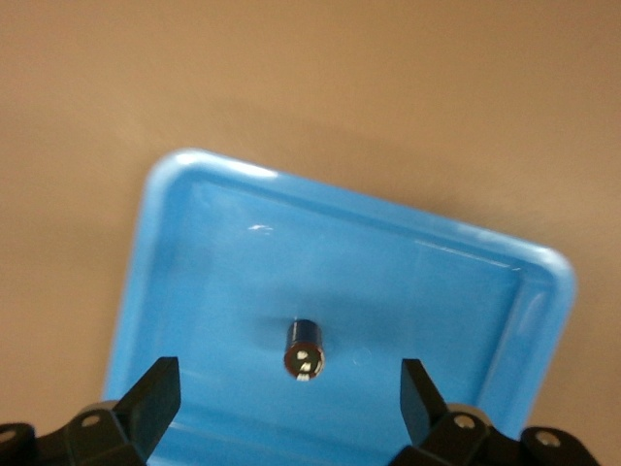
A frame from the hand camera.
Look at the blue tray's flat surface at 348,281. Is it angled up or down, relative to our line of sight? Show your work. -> Normal (right, down, forward): [0.01, 0.15, -0.99]
Result: down
